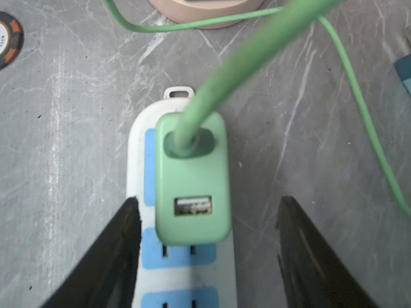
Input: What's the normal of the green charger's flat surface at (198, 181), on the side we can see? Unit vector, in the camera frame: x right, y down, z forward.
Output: (0.05, 0.09, -0.99)
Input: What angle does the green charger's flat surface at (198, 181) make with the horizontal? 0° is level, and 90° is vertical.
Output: 4 degrees.
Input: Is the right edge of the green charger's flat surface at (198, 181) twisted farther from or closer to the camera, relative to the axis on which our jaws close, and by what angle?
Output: Farther by 3 degrees.
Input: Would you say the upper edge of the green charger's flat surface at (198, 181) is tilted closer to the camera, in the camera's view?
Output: Yes.
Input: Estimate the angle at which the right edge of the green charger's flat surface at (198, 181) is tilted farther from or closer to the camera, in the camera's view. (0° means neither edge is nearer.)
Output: Farther by 2 degrees.
